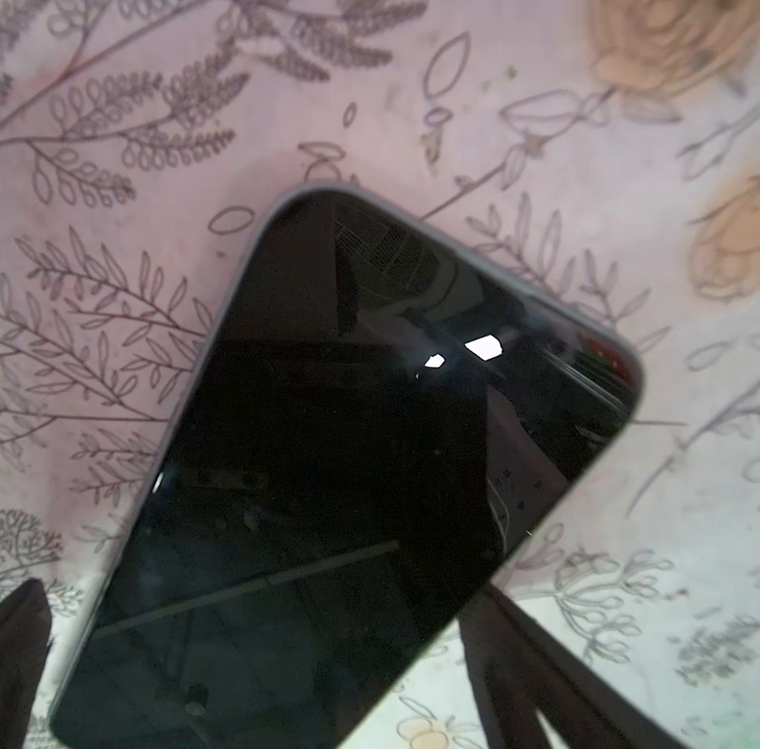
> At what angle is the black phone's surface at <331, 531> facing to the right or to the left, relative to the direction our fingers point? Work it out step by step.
Normal (right, down, forward): [0.19, 0.37, -0.91]
Fingers: [-0.27, -0.47, 0.84]
Result: 5 degrees to the left
